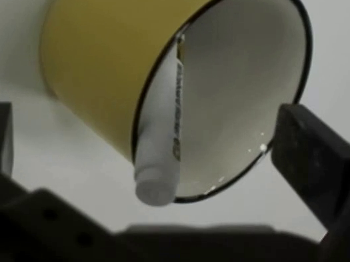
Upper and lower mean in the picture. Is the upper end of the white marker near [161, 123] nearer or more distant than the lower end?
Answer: more distant
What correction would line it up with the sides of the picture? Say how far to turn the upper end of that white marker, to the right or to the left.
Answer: turn it left by 7°
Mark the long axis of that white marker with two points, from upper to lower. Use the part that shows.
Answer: [171, 43] and [151, 205]
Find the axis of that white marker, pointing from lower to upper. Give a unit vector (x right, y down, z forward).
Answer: (0.08, -0.71, 0.70)
